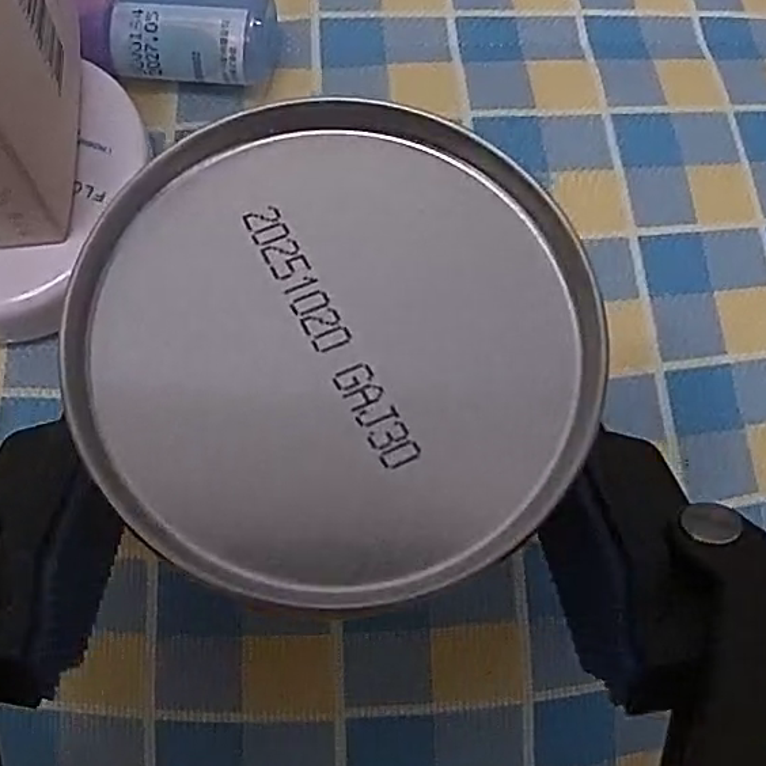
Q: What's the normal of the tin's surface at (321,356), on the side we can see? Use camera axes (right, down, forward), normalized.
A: [0.05, -0.13, -0.99]
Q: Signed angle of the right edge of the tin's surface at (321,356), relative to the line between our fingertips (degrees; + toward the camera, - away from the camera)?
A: 1
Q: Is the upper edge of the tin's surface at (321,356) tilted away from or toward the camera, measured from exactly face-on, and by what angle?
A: 9° away
